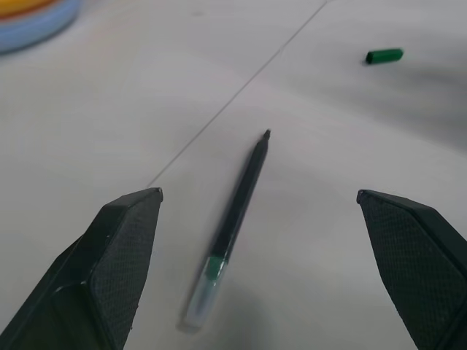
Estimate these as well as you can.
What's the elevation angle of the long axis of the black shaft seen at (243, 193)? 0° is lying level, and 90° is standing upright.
2°.
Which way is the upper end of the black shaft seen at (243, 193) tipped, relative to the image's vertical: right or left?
Right.
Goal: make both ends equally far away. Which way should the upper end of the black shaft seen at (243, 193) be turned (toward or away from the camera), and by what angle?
Turn it 36° toward the camera.
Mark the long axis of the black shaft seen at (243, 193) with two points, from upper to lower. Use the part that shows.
(269, 130) and (217, 258)
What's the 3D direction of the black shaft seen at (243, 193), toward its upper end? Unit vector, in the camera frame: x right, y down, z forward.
[0.33, -0.74, 0.59]
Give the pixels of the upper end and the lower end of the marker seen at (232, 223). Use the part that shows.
(268, 129) and (191, 326)
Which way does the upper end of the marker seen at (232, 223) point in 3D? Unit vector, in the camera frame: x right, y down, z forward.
[0.33, -0.76, 0.56]
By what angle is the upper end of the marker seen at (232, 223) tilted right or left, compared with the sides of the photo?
21° right.
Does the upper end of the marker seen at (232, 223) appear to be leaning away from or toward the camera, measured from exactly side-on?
Away from the camera.
